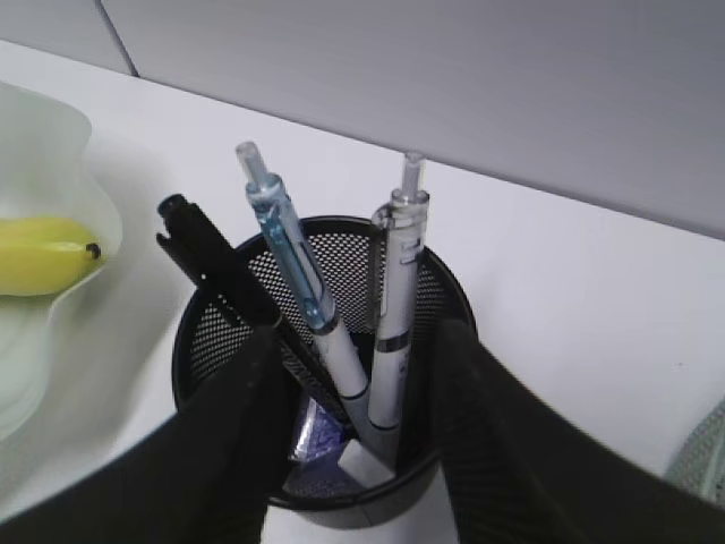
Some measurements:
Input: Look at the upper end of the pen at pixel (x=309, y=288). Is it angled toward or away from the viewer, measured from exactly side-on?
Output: Toward the viewer.
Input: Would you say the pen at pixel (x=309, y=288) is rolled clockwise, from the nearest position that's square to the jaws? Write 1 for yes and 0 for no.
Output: 0
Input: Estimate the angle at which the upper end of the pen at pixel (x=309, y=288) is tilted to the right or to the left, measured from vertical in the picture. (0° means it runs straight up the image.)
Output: To the left by 25°.
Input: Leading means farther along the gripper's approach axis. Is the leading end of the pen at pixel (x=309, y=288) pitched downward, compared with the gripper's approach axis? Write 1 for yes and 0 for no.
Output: 1
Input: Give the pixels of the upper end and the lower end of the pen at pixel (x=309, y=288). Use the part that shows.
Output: (x=243, y=143) and (x=376, y=434)
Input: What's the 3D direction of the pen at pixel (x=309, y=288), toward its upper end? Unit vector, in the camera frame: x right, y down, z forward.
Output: x=-0.26, y=-0.71, z=-0.66
